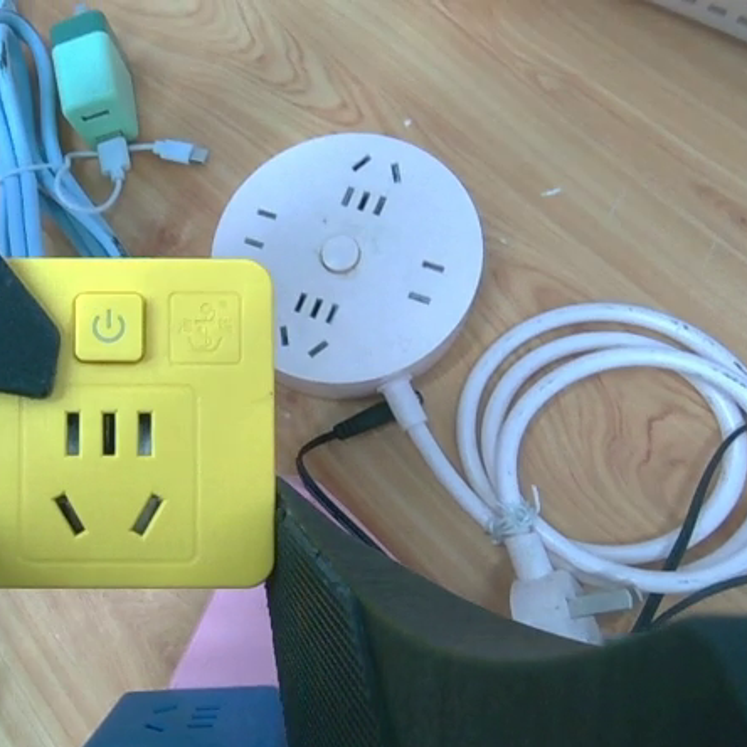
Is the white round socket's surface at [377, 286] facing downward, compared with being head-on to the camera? No
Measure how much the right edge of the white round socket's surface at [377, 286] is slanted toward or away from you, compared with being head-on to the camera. 0 deg
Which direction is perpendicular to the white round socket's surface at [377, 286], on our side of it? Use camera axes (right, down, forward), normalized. [0.00, -0.22, -0.98]
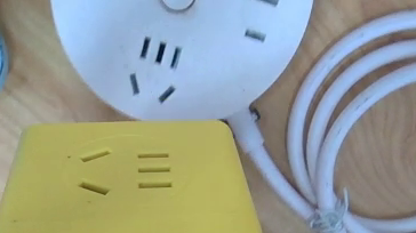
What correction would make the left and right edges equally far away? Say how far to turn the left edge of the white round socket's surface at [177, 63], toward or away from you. Turn it toward me by 6 deg
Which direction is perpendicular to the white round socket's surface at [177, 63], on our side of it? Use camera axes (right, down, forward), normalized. [-0.04, 0.12, -0.99]
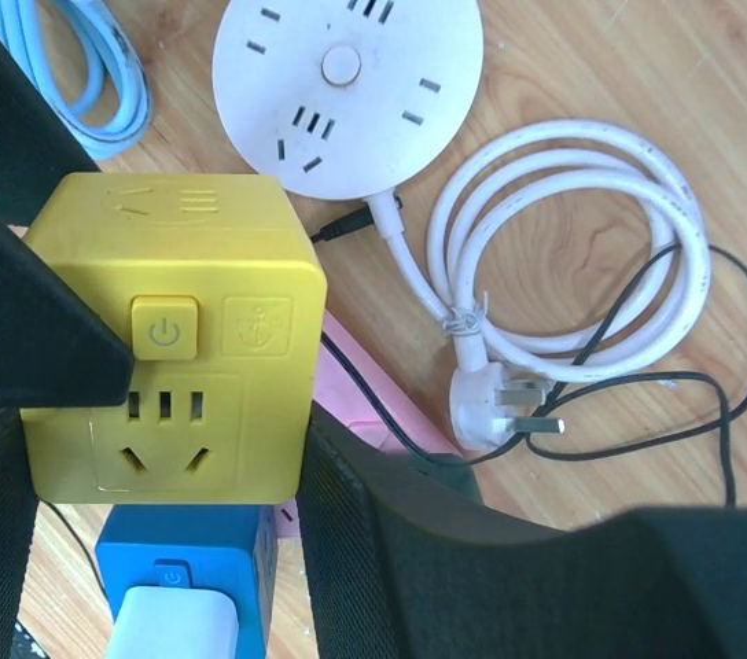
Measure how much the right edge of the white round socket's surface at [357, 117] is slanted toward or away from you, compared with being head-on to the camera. Away by 1 deg
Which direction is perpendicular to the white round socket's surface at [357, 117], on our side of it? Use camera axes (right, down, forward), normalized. [0.05, 0.23, -0.97]
